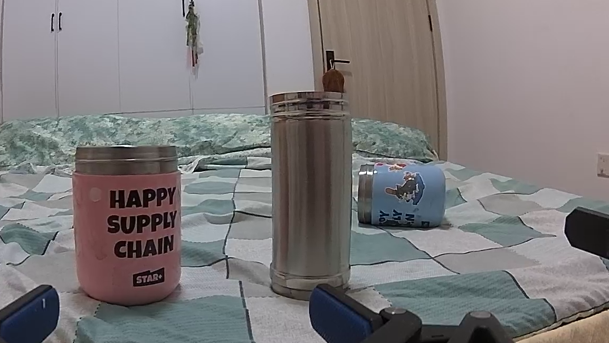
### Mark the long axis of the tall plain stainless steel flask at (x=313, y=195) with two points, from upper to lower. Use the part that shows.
(x=309, y=92) and (x=311, y=299)

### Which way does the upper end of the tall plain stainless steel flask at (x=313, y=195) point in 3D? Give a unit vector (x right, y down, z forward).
(-0.02, -1.00, -0.05)

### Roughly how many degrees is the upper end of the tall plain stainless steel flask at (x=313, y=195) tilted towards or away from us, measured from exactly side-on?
7 deg towards

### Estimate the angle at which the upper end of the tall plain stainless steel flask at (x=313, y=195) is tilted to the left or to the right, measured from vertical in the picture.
0 deg

